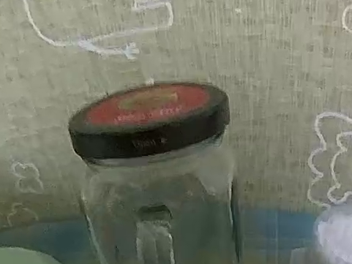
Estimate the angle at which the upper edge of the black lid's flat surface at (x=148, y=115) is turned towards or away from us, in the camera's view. 69 degrees away
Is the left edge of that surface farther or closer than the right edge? farther
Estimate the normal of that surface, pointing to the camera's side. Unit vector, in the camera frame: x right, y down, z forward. [-0.14, -0.90, -0.40]
